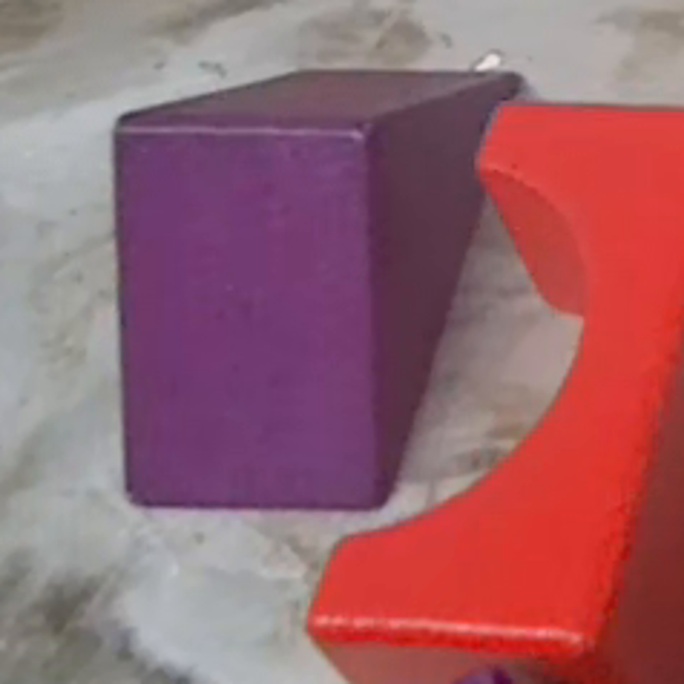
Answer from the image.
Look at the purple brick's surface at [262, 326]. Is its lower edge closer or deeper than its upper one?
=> Deeper.
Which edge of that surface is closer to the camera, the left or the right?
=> Right.
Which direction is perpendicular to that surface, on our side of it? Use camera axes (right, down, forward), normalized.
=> (-0.44, 0.23, -0.87)
